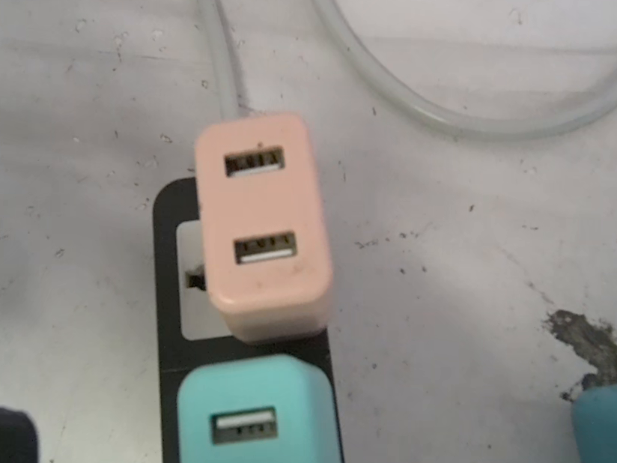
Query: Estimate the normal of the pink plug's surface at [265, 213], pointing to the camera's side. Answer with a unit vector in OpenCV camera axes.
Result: x=-0.02, y=-0.34, z=-0.94
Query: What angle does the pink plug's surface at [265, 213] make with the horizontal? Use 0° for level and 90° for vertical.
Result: 1°
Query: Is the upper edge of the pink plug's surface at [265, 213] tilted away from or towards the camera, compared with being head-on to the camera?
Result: away from the camera
